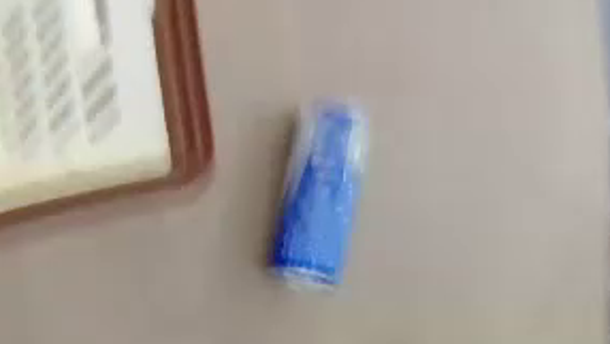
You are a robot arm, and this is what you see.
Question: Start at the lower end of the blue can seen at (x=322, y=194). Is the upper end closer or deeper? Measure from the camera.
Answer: Deeper

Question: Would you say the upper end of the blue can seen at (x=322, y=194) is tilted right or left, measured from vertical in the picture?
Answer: Right

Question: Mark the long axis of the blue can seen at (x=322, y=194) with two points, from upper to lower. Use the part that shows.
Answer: (x=339, y=102) and (x=306, y=286)

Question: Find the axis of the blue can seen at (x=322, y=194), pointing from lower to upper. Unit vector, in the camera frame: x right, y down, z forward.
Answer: (0.17, -0.95, 0.27)

